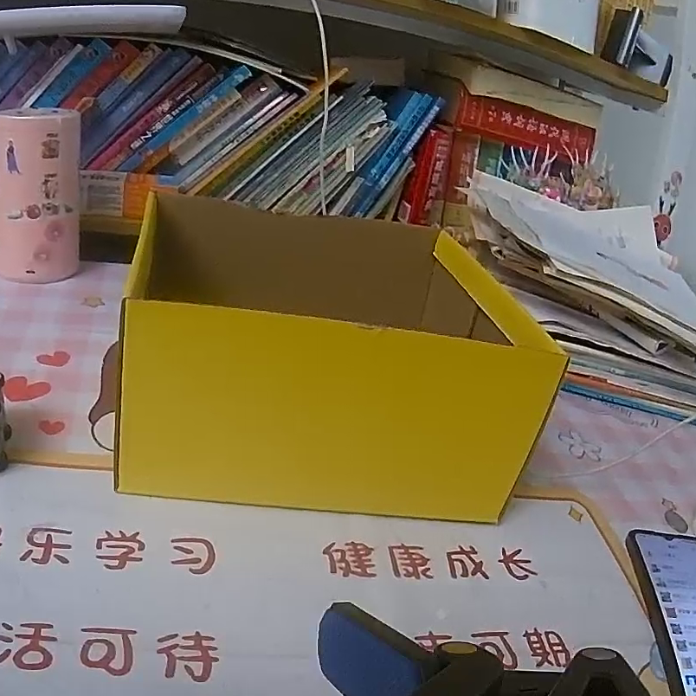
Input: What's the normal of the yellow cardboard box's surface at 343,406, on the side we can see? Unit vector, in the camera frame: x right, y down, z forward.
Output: x=0.21, y=0.47, z=-0.86
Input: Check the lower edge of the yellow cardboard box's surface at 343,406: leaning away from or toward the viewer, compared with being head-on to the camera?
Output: Away from the viewer
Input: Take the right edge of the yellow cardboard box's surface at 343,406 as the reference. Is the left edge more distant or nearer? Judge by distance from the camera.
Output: Nearer
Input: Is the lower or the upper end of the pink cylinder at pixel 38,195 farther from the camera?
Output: The lower end
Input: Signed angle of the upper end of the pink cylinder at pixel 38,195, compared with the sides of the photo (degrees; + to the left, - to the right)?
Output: -2
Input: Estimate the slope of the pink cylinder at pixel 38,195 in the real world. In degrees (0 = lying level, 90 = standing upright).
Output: 88 deg
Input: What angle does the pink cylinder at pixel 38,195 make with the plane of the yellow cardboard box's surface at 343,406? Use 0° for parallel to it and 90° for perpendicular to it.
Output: 2 deg
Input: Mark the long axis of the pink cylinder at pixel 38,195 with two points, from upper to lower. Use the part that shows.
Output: 41,109 and 35,282
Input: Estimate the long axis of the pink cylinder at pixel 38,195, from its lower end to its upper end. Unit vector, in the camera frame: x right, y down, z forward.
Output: x=0.26, y=-0.89, z=-0.39
